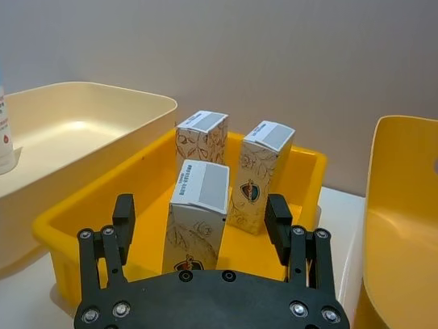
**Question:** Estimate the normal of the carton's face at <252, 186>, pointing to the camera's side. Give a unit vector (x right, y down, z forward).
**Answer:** (-0.45, 0.39, -0.80)

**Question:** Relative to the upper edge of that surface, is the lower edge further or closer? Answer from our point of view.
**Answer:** Further.

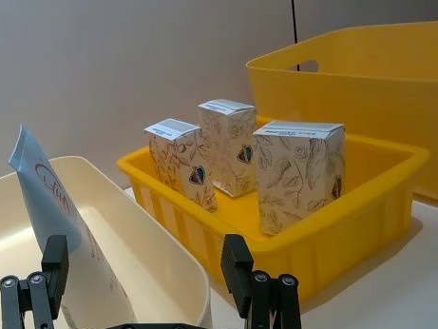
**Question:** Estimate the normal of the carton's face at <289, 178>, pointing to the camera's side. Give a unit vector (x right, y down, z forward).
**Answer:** (-0.56, 0.37, -0.74)

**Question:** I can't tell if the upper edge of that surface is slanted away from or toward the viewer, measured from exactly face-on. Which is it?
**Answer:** Toward.

